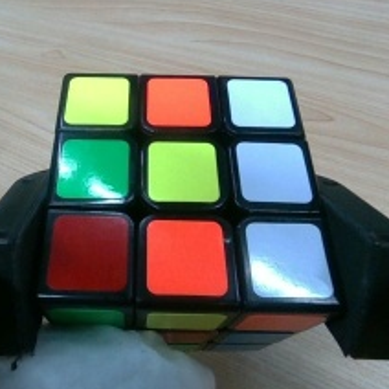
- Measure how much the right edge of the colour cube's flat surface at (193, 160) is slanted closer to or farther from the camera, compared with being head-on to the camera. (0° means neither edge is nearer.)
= 9 degrees farther from the camera
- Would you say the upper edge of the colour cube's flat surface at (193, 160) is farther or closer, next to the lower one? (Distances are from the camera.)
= Farther
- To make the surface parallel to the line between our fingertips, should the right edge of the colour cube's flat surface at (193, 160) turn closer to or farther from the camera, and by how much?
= 0 degrees
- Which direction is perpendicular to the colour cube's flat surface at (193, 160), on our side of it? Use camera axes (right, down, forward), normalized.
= [0.14, -0.46, -0.87]
